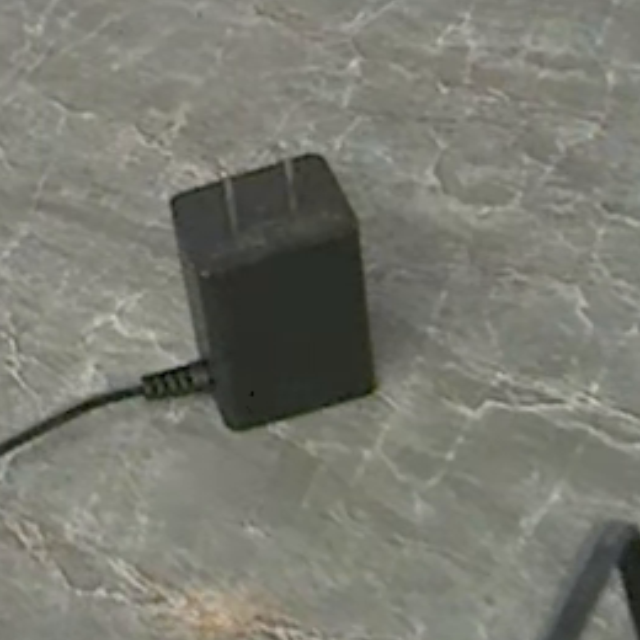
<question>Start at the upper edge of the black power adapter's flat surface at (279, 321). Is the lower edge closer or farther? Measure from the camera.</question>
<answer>farther</answer>
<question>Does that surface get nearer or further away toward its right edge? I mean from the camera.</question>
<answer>further away</answer>
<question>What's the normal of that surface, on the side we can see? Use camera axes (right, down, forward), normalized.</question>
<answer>x=0.33, y=0.64, z=-0.70</answer>
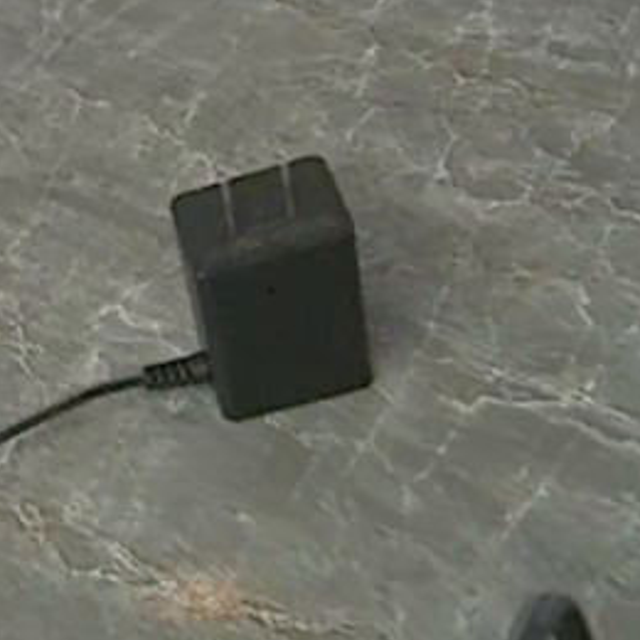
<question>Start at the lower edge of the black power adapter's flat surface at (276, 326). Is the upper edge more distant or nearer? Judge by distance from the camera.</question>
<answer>nearer</answer>
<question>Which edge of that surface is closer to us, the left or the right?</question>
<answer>left</answer>
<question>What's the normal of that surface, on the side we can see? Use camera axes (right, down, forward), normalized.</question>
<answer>x=0.28, y=0.68, z=-0.67</answer>
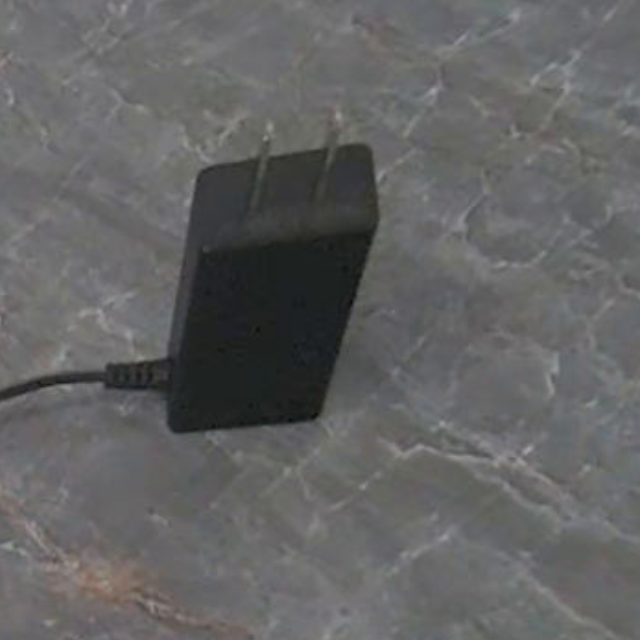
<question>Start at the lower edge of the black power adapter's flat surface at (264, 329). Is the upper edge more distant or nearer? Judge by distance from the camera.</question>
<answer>nearer</answer>
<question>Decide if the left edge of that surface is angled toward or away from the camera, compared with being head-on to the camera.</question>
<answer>toward</answer>
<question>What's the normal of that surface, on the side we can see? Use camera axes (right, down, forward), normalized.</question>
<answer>x=0.14, y=0.64, z=-0.75</answer>
